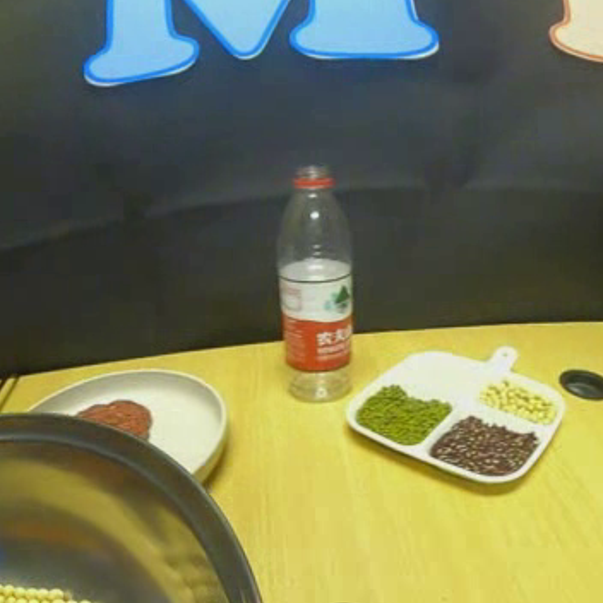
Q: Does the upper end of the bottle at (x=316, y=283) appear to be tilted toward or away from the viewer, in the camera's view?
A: toward
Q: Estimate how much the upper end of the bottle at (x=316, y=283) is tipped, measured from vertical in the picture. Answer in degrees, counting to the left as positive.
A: 2
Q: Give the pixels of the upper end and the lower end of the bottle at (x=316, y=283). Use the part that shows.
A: (x=311, y=166) and (x=320, y=400)
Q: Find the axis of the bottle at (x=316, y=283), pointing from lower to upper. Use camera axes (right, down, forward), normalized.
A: (-0.04, -0.98, -0.20)
